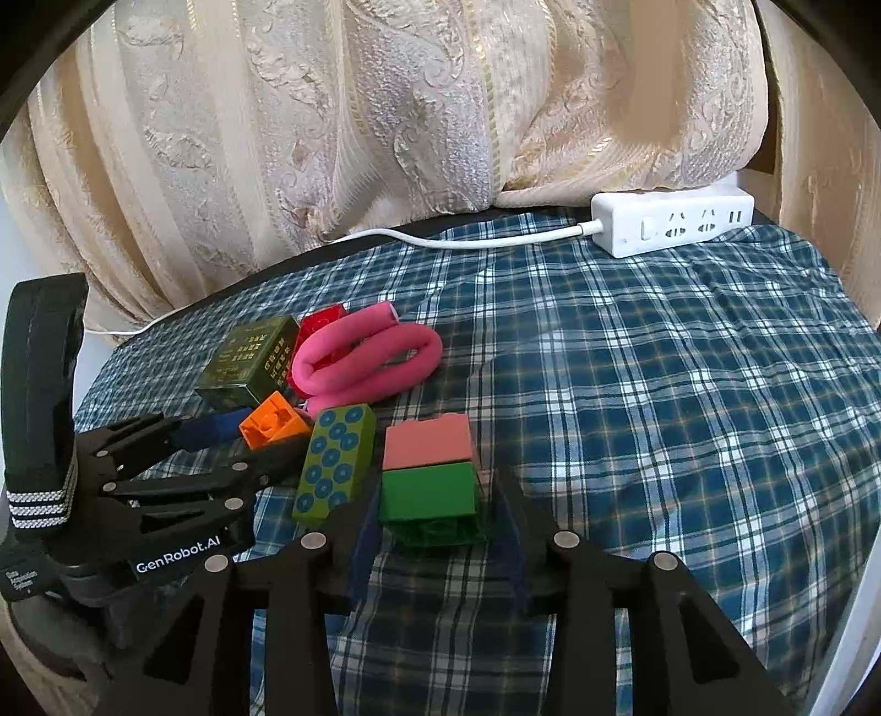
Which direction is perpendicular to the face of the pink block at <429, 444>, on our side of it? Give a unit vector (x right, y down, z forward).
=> [-0.20, -0.75, -0.63]
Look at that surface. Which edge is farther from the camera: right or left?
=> Left.
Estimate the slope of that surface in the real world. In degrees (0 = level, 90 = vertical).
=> 4 degrees.
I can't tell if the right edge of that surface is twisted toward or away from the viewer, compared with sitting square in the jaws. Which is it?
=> Toward.
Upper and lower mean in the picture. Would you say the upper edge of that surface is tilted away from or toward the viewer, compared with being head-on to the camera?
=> Away.
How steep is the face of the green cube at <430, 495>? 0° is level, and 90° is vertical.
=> 2 degrees.
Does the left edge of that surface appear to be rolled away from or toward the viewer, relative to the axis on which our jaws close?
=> Away.
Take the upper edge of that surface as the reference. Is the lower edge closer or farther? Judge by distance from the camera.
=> Closer.
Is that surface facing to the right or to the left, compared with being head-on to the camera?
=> Left.
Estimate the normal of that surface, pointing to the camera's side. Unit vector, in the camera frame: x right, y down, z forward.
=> [-0.23, -0.73, -0.64]
